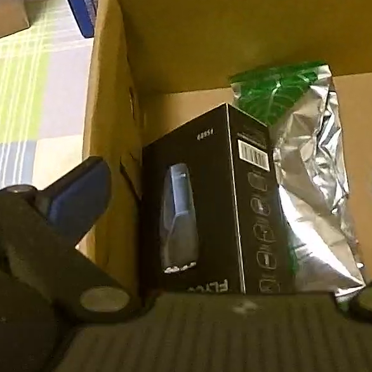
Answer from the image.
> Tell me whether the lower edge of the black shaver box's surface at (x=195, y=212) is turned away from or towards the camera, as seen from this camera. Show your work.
Normal (right, down, forward): (-0.67, -0.27, -0.69)
Result: Towards
